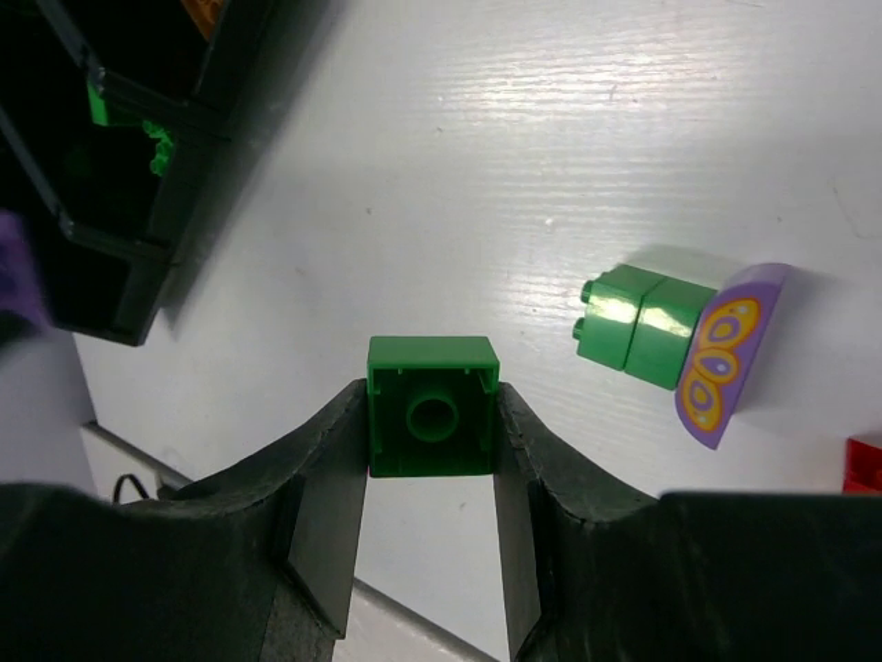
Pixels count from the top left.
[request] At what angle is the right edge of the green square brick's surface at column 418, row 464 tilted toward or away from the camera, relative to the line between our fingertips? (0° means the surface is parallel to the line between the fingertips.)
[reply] 6° away from the camera.
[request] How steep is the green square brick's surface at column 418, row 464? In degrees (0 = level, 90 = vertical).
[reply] 43°.
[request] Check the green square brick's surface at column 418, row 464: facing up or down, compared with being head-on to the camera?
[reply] Down.
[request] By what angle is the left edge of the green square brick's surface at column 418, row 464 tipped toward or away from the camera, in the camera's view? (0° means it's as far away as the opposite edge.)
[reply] 2° toward the camera.
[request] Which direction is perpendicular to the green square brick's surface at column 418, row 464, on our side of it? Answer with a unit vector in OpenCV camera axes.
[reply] x=0.08, y=0.13, z=-0.99
